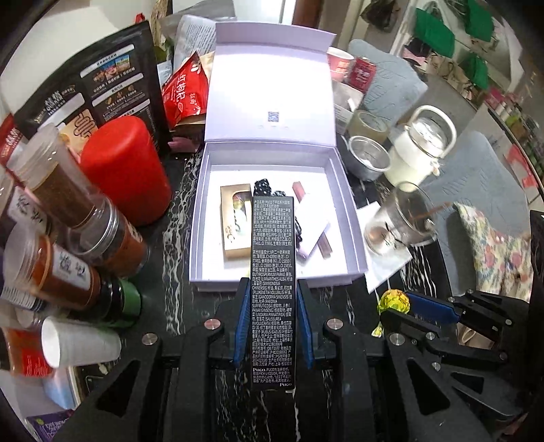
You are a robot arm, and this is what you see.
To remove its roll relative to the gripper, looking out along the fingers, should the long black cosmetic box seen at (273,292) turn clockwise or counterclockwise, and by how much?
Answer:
0 degrees
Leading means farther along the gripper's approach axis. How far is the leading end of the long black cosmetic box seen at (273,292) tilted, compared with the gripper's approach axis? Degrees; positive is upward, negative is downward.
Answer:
60
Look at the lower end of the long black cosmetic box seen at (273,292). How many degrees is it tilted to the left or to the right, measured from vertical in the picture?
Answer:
0 degrees
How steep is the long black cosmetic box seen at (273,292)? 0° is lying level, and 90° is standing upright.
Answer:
10 degrees
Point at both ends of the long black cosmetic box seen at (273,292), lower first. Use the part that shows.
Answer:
(273,389) and (273,194)
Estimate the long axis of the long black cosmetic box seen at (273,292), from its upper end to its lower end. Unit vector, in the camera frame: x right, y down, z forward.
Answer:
x=0.00, y=0.96, z=-0.30
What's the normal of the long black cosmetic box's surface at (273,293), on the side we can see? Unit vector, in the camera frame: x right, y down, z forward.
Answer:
x=0.05, y=-0.29, z=-0.96
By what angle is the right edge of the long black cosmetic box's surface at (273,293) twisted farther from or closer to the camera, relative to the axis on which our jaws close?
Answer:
Farther by 2 degrees
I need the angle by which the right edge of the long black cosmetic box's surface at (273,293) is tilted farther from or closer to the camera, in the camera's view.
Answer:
Farther by 3 degrees
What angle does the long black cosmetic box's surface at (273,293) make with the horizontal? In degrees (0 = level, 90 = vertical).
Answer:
11 degrees
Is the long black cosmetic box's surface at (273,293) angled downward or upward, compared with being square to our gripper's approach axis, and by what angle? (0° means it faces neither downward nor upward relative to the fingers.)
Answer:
Up by 30 degrees
